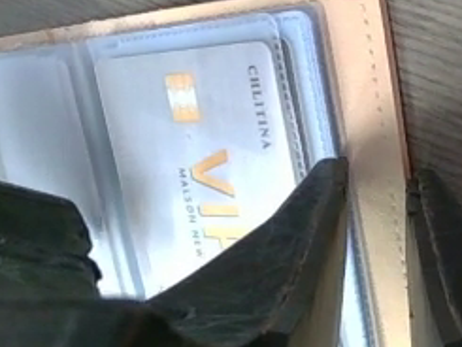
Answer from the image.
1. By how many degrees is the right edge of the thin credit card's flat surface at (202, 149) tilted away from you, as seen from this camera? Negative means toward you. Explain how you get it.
Normal (right, down, forward): x=-0.63, y=0.27, z=-0.73
Result: -43
